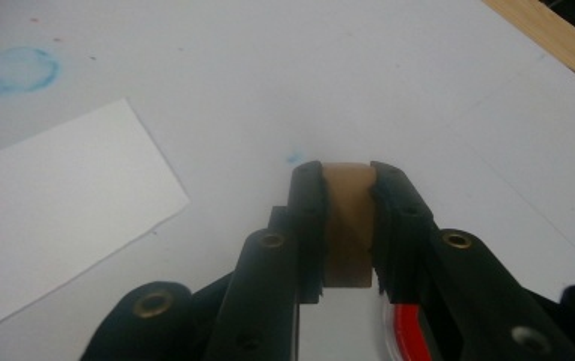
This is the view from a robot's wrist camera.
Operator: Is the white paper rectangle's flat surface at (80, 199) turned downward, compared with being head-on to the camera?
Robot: no
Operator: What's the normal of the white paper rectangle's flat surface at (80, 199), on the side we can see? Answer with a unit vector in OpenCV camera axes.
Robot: [0.02, -0.43, -0.90]
